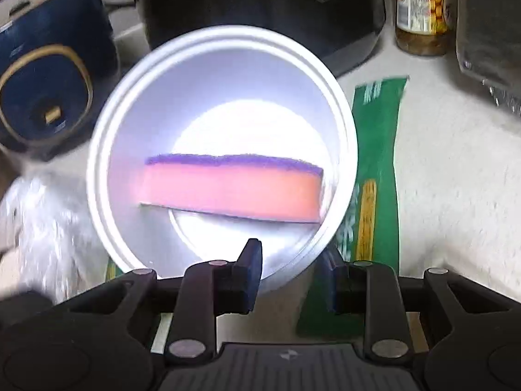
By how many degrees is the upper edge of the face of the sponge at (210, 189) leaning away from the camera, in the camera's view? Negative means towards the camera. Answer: 8
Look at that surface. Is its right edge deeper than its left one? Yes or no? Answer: no
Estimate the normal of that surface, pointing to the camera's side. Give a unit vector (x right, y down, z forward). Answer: (-0.42, -0.10, -0.90)
